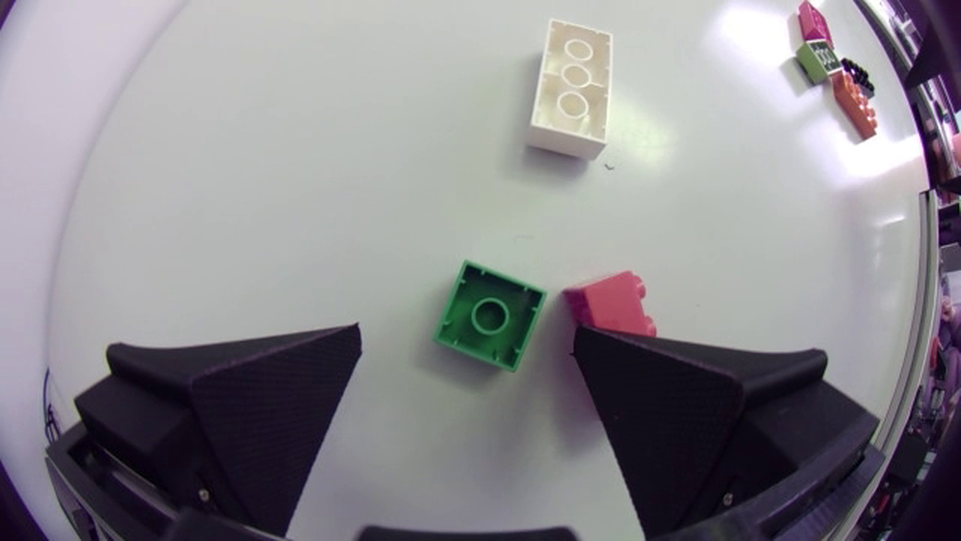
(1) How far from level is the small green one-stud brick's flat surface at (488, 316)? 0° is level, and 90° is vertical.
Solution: 2°.
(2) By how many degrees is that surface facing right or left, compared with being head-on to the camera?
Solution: 2° left.
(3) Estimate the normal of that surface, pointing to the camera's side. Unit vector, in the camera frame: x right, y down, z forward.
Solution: (-0.06, -0.03, -1.00)
